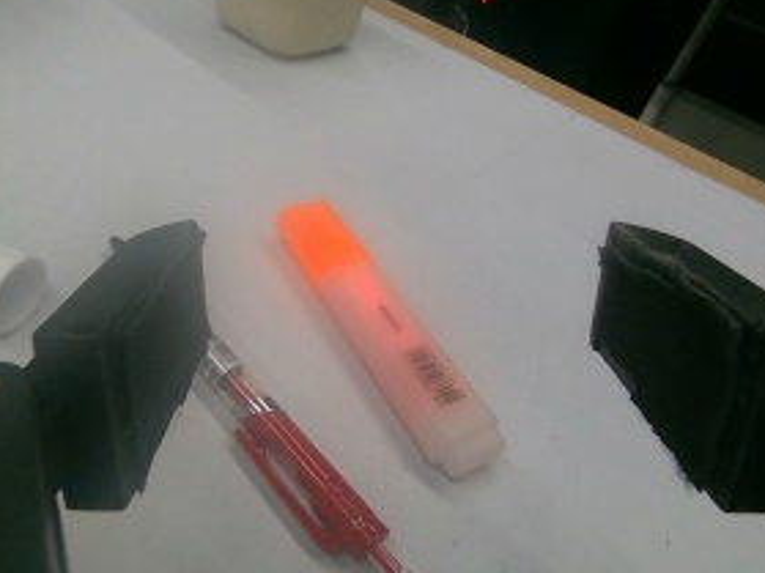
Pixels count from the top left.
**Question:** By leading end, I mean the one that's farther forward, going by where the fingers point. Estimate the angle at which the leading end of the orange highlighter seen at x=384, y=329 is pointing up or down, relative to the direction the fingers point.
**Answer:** Up by 29 degrees

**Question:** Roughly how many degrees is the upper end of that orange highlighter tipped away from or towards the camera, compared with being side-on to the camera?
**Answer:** Away from the camera by 31 degrees

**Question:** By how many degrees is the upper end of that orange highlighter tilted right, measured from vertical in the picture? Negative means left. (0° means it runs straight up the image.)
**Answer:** -35

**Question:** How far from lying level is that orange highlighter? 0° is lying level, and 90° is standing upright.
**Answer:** 1 degree

